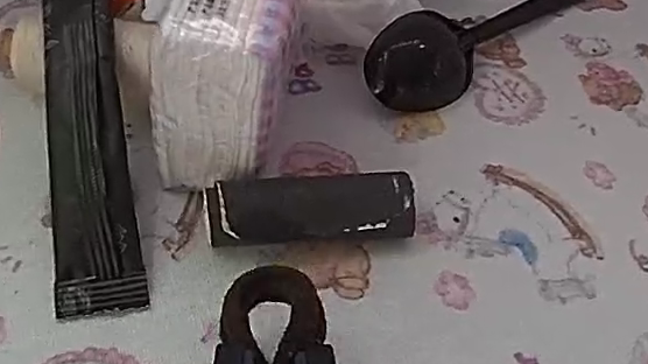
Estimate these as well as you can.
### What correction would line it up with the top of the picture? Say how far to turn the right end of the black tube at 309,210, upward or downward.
turn it down by 3 deg

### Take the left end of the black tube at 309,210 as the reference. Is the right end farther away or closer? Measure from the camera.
farther away

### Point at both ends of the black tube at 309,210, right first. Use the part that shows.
416,205 and 201,215

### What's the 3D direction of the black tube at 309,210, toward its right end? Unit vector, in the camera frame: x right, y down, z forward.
x=0.98, y=-0.04, z=0.22

